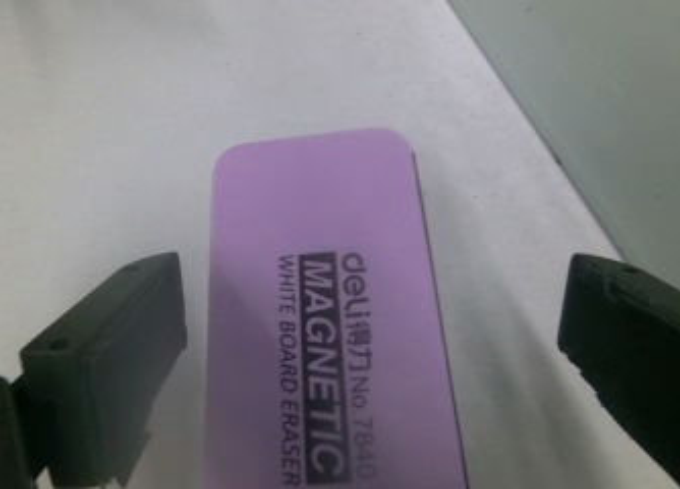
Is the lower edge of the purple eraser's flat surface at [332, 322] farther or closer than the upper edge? Closer
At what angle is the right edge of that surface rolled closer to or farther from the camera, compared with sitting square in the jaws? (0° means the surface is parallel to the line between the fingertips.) Closer to the camera by 7°
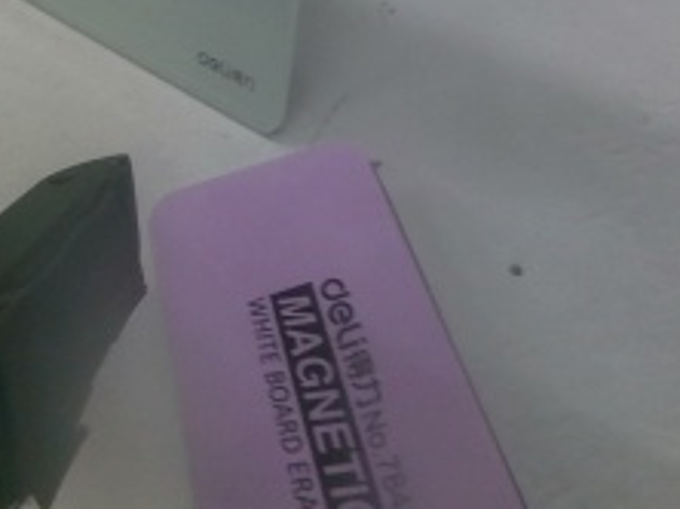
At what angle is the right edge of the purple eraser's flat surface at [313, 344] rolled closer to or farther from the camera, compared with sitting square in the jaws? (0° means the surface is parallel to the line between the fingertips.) Closer to the camera by 5°
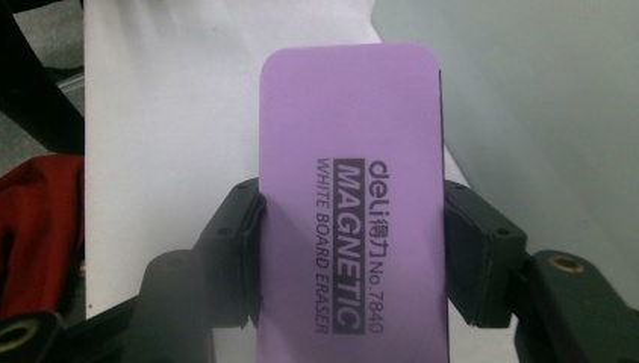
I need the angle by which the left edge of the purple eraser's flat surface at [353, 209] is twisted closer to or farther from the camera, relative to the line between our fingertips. Farther from the camera by 8°
